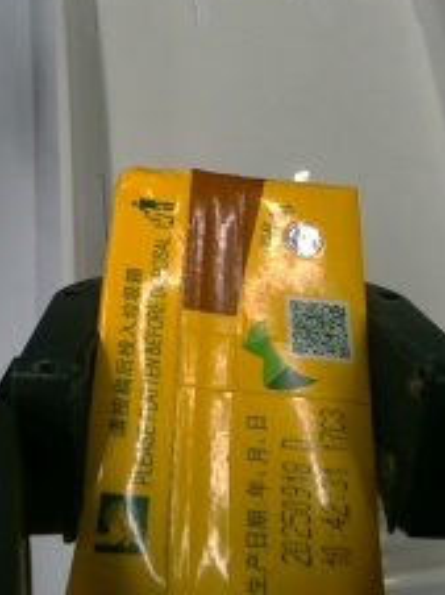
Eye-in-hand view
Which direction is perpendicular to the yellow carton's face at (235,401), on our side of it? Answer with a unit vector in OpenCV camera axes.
[0.10, -0.34, -0.93]

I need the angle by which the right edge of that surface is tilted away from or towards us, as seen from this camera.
7° away from us

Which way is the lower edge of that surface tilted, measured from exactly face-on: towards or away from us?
towards us

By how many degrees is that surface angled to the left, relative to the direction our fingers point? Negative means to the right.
0

